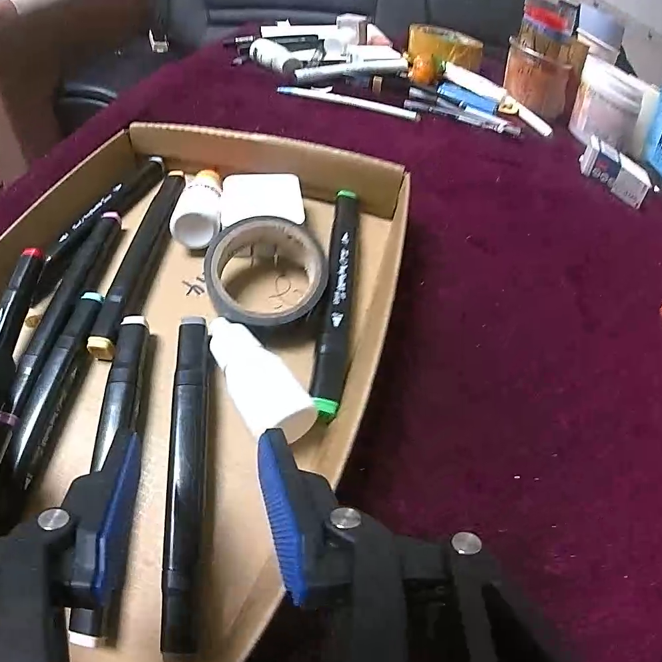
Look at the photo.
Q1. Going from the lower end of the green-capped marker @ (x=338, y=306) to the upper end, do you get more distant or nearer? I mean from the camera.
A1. more distant

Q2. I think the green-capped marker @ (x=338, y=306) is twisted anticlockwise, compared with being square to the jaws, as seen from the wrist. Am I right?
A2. nope

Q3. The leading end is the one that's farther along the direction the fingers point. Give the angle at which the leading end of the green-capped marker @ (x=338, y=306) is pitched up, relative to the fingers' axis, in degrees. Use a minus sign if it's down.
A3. 44

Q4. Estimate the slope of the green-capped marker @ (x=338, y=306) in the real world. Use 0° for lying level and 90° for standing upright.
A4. 1 degree

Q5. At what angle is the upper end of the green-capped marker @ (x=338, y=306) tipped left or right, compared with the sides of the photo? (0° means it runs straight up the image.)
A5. right by 6 degrees

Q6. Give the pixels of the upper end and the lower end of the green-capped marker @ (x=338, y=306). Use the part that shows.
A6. (x=347, y=190) and (x=322, y=422)

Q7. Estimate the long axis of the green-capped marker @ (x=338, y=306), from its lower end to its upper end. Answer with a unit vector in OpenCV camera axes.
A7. [0.11, -0.82, 0.57]

